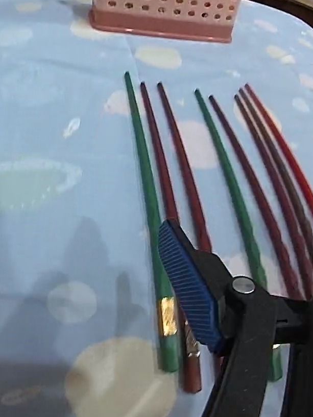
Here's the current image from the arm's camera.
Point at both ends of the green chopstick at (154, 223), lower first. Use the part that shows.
(169, 373) and (125, 72)
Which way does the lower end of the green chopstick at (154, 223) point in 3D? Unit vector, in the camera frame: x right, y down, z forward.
[0.15, 0.85, -0.51]
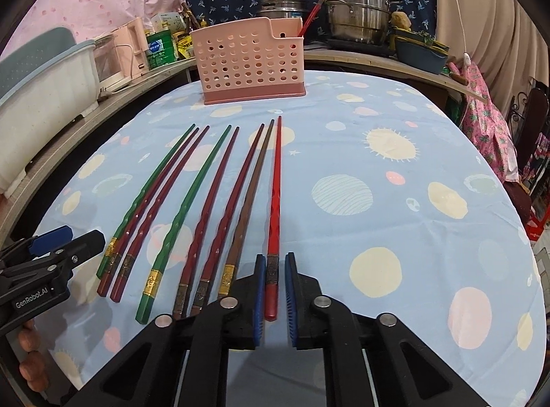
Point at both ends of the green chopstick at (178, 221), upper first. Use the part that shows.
(230, 125) and (140, 323)
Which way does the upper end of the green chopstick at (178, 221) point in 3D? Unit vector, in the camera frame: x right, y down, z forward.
[0.12, -0.73, 0.67]
